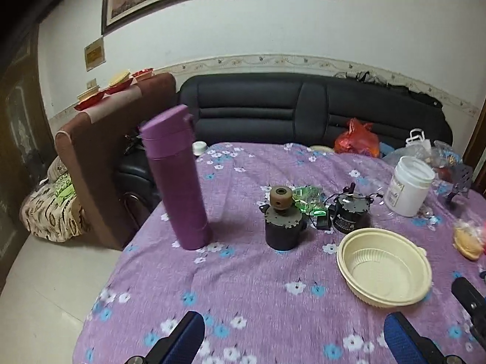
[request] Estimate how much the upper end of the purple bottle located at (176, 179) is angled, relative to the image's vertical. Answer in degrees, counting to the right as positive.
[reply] -14
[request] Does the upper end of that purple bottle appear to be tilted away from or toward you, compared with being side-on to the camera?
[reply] Toward.
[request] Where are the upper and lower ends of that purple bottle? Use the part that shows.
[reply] (161, 109) and (197, 248)
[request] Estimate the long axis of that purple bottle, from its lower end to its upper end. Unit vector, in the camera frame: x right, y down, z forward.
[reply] x=-0.05, y=-0.82, z=-0.57
